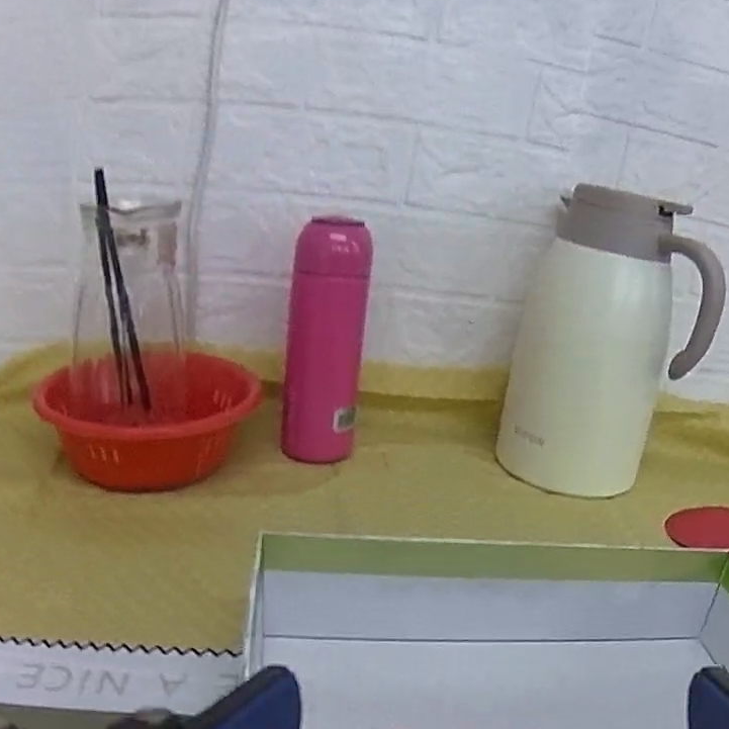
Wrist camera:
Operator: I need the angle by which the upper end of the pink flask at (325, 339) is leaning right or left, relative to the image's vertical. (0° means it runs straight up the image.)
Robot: 4° right
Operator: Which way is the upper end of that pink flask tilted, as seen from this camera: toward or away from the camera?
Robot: toward
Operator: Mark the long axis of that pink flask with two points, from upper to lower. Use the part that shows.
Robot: (336, 216) and (317, 462)
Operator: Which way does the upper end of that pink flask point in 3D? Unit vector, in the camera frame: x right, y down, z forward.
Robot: [0.08, -0.96, -0.27]
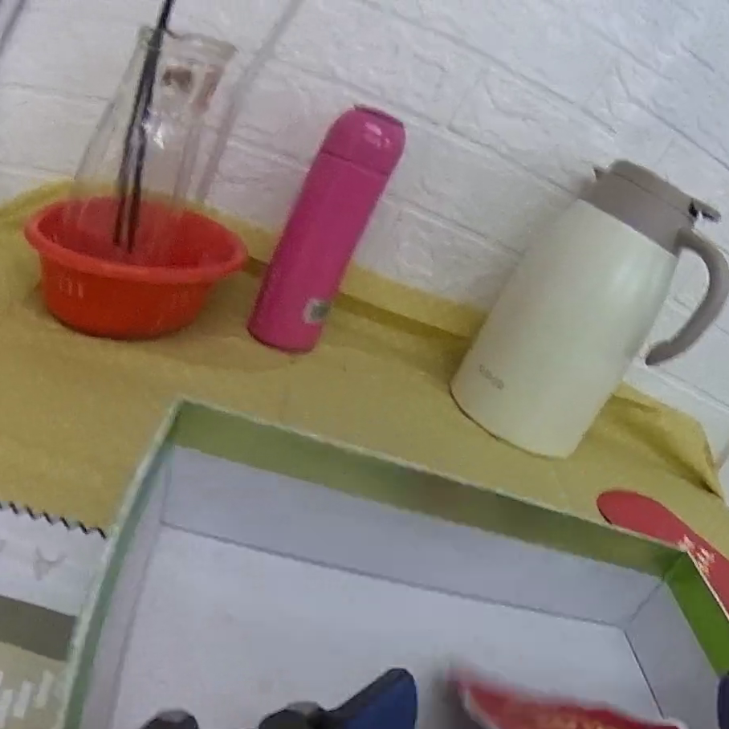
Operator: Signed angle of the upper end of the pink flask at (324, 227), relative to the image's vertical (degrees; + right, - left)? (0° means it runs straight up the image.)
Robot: 24
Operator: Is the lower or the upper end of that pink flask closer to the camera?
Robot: upper
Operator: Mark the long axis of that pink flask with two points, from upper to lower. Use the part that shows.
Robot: (381, 112) and (277, 348)
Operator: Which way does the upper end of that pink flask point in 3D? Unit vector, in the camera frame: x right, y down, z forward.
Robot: [0.35, -0.87, -0.34]
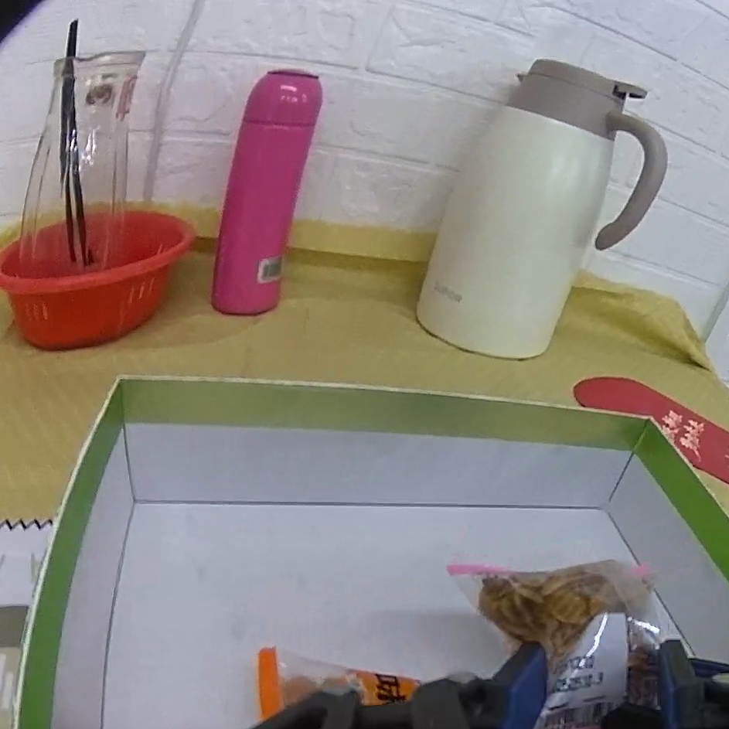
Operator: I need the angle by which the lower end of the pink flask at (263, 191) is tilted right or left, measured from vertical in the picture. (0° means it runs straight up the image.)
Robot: 12° left
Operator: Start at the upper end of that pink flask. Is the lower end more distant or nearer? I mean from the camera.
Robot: more distant
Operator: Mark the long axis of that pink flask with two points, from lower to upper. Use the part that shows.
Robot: (245, 315) and (295, 70)
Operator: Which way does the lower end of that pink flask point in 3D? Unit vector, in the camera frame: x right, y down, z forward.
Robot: [-0.13, 0.90, 0.42]
